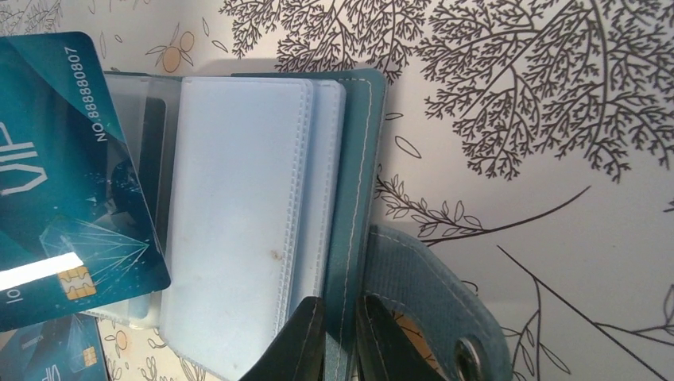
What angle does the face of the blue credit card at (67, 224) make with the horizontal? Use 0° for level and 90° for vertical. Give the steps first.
Normal (right, down, forward): x=0.38, y=0.18, z=-0.91
Up: x=-0.49, y=-0.01, z=-0.87
Result: 53°

